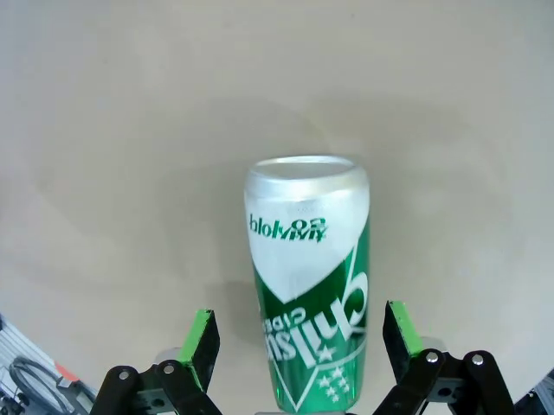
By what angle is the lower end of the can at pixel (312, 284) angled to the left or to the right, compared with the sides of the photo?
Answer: Right by 4°.
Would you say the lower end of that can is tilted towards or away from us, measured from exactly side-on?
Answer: Away.
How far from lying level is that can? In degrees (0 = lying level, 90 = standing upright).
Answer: 0°.
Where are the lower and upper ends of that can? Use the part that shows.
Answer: (320, 412) and (300, 155)
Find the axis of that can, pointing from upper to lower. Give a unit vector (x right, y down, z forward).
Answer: [0.11, 0.95, 0.29]
